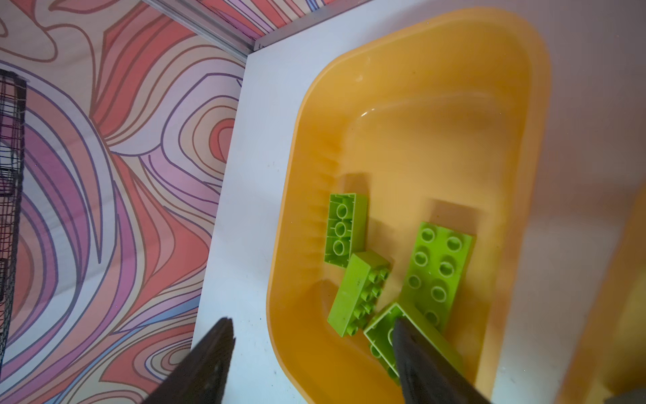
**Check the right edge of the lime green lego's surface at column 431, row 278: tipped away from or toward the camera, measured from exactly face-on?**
Toward

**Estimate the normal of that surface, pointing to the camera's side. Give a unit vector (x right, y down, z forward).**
[-0.64, -0.12, -0.76]

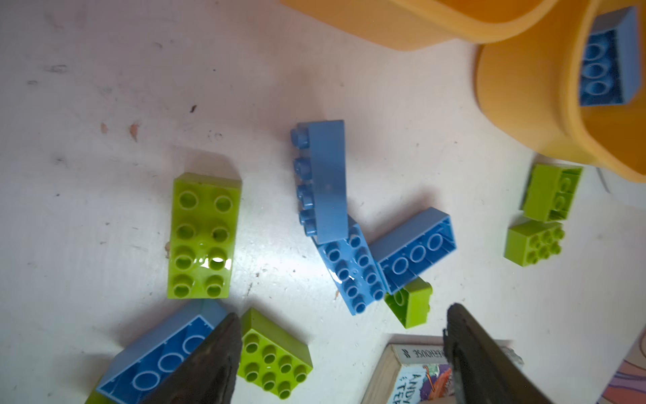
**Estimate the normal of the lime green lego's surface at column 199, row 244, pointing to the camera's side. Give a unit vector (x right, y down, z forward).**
[0.32, 0.29, -0.90]

